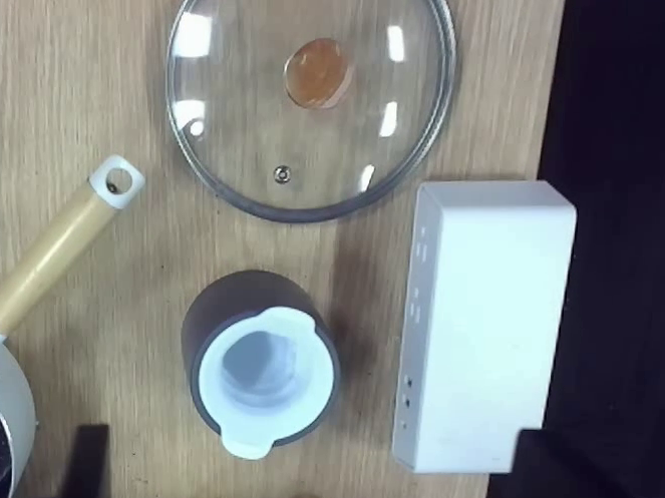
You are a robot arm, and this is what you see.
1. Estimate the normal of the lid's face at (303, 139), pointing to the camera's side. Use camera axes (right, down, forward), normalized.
[0.19, 0.19, -0.96]
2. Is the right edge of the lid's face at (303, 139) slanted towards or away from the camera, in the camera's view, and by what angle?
Away by 9°.
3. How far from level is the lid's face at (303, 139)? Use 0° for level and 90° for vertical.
1°.
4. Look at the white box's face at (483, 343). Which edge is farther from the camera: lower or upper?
Lower.
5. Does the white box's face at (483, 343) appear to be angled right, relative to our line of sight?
Yes.
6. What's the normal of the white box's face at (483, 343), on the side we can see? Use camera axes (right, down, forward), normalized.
[0.15, 0.19, -0.97]
